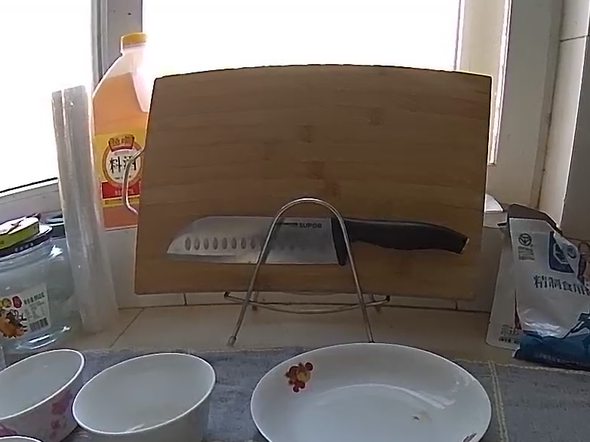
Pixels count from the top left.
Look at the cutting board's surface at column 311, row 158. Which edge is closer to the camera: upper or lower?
lower

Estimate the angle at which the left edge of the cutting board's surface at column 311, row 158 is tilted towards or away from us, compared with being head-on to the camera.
7 degrees away

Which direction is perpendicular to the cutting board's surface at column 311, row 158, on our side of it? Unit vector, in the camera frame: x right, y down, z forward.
(-0.15, -0.16, -0.98)

